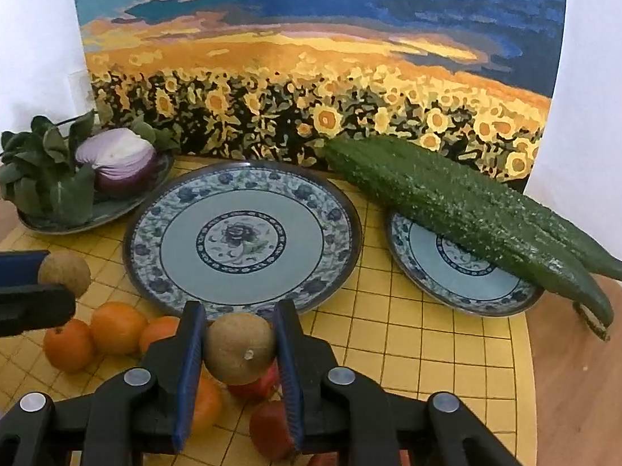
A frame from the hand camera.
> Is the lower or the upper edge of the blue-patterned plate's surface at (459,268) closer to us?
the lower edge
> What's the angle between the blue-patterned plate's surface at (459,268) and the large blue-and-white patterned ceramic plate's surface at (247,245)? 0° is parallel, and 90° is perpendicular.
1 degree
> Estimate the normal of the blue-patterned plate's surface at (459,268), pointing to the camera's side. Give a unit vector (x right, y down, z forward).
x=0.06, y=-0.74, z=-0.67
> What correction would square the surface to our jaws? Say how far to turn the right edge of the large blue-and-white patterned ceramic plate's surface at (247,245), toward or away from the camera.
turn it 5 degrees away from the camera
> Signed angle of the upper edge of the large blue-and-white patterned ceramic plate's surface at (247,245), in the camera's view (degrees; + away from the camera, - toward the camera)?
44
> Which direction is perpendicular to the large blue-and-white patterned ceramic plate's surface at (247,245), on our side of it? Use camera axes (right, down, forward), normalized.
x=0.05, y=-0.72, z=-0.69
